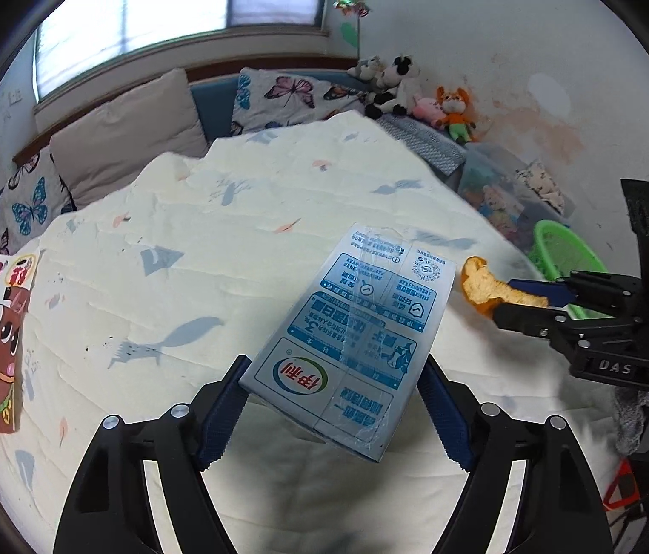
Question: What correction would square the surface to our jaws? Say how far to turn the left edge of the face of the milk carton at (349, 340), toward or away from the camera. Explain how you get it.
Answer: Normal (right, down, forward): (-0.01, -0.58, -0.81)
Line between the fingertips: (1.00, 0.01, -0.02)
Result: 0°

